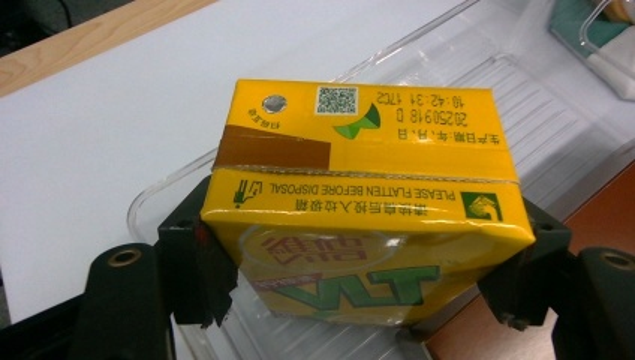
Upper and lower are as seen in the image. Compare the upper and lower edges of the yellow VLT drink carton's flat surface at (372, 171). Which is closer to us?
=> lower
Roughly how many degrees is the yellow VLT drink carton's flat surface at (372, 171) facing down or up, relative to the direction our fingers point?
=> 45° up
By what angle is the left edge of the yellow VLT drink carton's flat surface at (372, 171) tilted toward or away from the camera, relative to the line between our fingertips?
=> 1° away
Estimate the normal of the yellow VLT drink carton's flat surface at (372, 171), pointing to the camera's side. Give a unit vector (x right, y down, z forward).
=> x=-0.03, y=-0.46, z=-0.89
